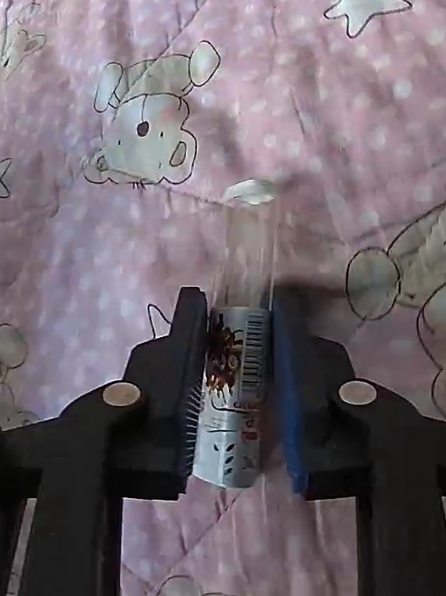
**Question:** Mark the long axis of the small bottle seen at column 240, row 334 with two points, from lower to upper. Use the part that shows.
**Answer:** column 225, row 487 and column 254, row 180

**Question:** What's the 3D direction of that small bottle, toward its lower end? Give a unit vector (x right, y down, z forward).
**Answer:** x=-0.10, y=0.96, z=-0.27

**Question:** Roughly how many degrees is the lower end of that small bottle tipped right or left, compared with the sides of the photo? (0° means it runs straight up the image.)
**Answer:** Left by 5 deg

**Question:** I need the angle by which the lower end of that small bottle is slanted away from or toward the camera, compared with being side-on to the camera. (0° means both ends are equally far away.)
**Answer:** Toward by 13 deg

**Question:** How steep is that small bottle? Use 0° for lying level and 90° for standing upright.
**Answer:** 8 deg

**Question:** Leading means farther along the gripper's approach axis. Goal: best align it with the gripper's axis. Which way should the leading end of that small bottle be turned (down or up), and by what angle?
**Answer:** Turn it down by 45 deg

